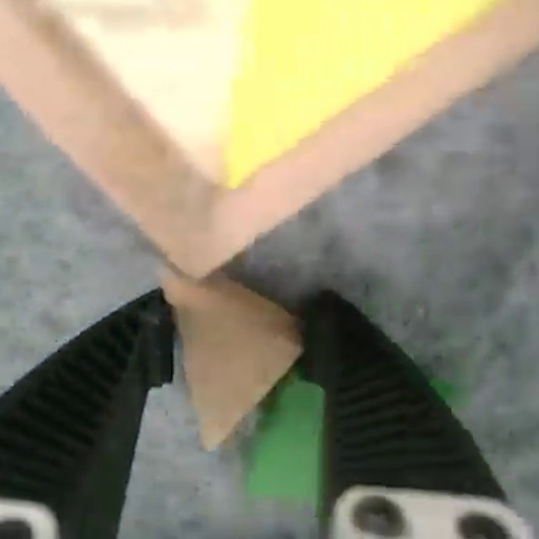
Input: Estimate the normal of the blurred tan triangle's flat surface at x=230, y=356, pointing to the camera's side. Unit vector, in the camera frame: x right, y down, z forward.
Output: x=0.03, y=0.49, z=-0.87
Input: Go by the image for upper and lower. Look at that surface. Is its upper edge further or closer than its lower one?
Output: Closer
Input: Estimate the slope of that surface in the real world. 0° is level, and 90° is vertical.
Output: 4 degrees
